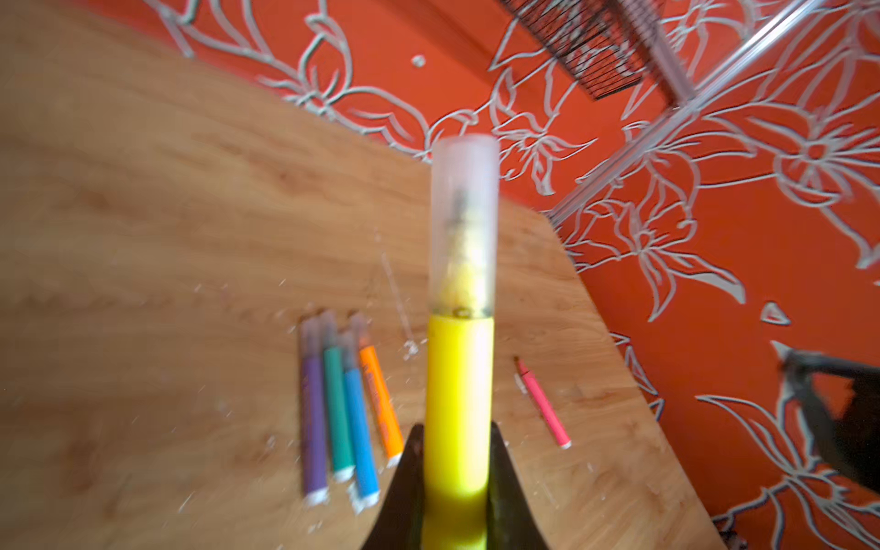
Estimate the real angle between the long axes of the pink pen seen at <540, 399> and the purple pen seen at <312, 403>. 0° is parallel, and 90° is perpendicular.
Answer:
16 deg
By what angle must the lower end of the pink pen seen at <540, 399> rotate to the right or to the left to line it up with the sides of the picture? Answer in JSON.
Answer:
{"turn": "left", "degrees": 30}
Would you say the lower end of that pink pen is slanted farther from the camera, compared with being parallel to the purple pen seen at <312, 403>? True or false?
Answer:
true
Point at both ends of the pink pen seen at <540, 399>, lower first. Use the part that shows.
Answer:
<568, 447> and <516, 357>
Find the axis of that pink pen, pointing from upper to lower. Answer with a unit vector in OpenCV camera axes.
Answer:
(0.47, 0.82, -0.32)
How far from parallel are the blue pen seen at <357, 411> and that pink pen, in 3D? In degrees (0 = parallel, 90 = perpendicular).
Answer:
14 deg
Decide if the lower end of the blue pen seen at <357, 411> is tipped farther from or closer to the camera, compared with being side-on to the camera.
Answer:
closer
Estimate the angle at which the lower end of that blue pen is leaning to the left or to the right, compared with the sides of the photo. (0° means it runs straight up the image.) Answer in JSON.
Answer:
{"direction": "right", "degrees": 8}
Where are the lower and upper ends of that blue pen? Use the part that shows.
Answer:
<370, 506> and <345, 330>
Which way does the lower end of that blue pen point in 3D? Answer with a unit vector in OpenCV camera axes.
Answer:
(0.29, 0.83, -0.48)
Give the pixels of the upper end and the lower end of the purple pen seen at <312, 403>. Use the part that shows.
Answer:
<308, 318> and <317, 504>
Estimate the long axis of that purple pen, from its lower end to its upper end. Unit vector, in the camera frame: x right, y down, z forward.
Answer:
(-0.27, -0.82, 0.51)
